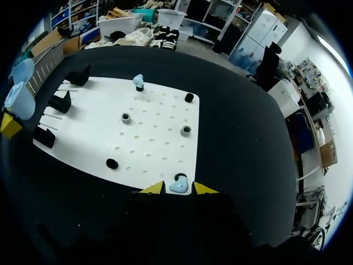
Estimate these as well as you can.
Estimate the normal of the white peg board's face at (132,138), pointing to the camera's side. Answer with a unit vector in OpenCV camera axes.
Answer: x=0.23, y=-0.41, z=-0.88
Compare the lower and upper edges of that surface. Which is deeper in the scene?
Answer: Upper.
